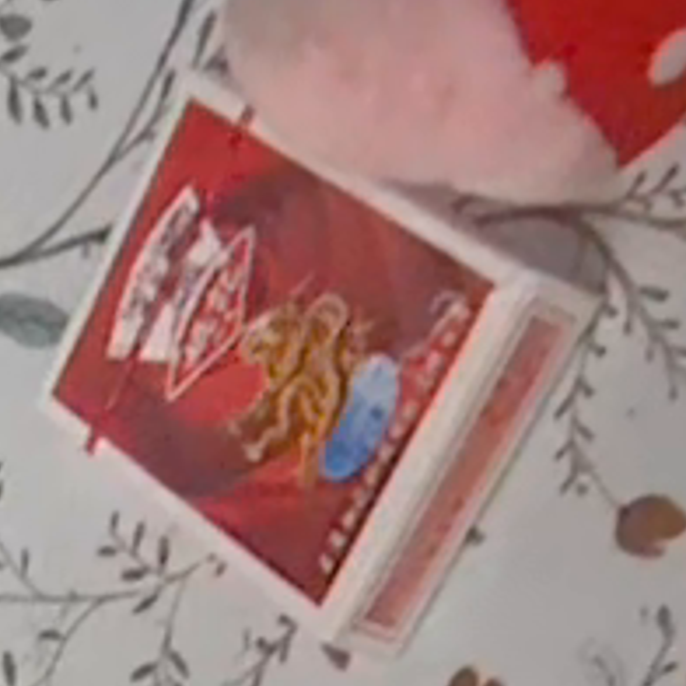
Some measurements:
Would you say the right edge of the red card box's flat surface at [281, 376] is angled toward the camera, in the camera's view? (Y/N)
Y
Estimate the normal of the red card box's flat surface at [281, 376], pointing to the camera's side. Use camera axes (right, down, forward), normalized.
[-0.62, -0.27, -0.74]
